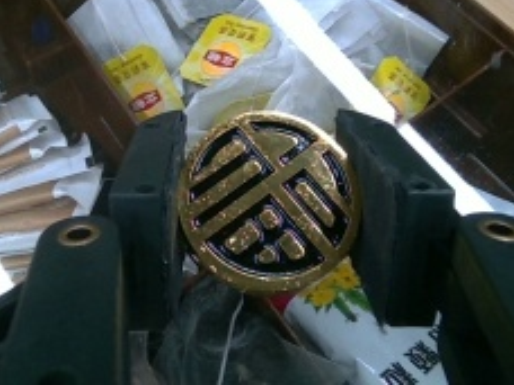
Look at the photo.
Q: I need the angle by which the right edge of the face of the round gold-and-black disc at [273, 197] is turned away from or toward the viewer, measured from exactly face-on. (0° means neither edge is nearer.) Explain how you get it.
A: Normal (right, down, forward): [0.05, -0.19, -0.98]
Result: 5 degrees away
